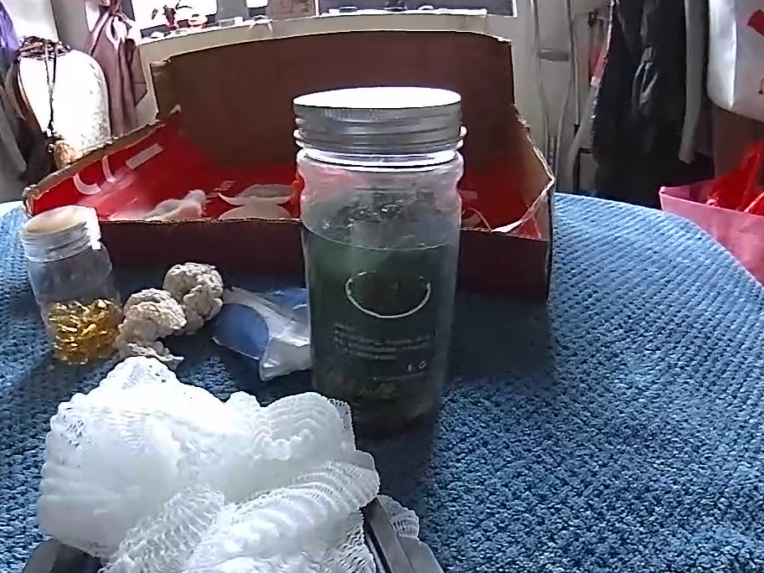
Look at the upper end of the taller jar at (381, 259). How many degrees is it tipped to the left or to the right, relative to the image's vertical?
to the left by 2°
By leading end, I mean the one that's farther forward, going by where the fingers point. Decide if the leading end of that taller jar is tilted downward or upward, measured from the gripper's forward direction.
downward
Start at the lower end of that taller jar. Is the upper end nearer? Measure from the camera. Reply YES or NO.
YES
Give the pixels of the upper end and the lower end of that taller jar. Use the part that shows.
(370, 87) and (380, 431)
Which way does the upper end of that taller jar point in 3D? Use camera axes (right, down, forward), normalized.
(-0.01, -0.90, -0.43)
